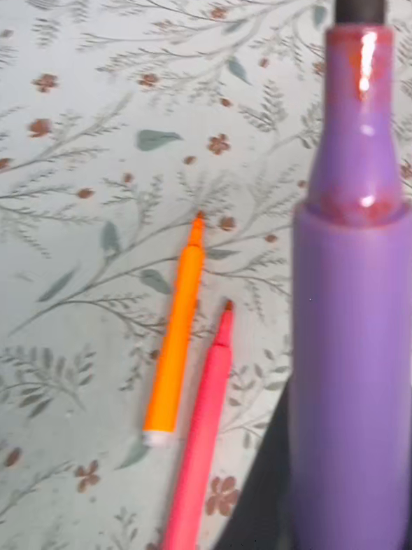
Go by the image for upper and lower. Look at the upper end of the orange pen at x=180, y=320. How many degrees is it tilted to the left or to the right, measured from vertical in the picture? 10° to the right
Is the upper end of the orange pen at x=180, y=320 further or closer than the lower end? further
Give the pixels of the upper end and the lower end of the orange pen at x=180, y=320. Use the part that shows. x=199, y=213 and x=157, y=446
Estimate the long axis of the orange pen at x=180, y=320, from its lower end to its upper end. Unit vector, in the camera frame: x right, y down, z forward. x=0.13, y=-0.94, z=0.32
